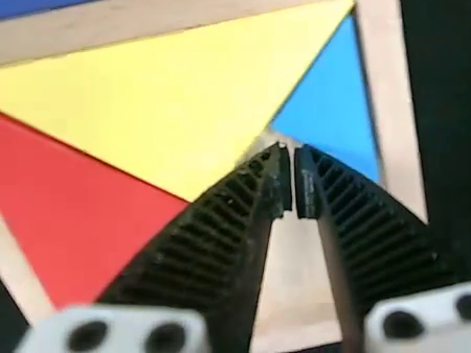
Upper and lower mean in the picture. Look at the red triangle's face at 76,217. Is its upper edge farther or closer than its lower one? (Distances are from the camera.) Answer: Closer
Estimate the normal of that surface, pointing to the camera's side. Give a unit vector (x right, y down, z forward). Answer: x=-0.05, y=0.55, z=-0.84
